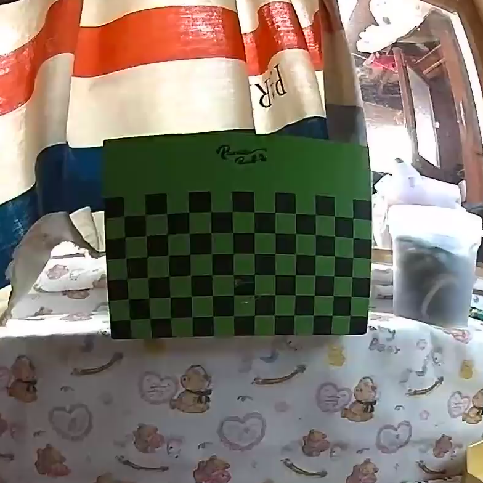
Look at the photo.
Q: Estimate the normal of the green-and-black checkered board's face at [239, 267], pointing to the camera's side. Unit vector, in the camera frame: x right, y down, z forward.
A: (0.12, 0.00, -0.99)
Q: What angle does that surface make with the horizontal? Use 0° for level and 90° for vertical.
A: 86°.
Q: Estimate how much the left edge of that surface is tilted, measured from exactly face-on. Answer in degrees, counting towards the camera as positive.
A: 7
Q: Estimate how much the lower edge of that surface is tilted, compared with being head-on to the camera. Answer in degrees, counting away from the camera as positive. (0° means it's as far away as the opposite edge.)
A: 4
